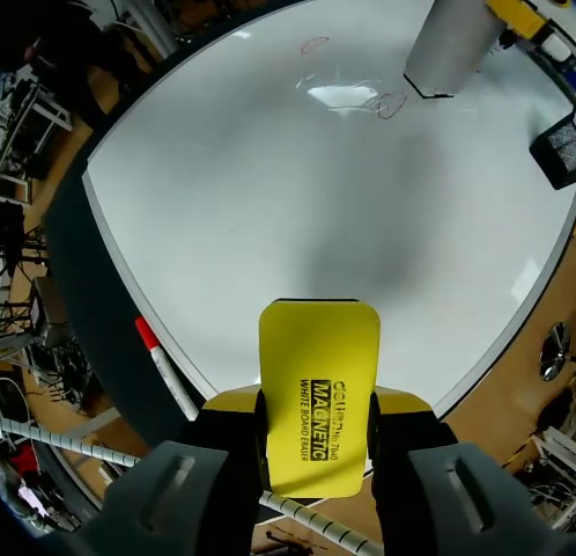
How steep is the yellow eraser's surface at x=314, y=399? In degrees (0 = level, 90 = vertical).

5°

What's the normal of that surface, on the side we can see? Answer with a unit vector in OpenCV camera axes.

(-0.10, -0.11, -0.99)

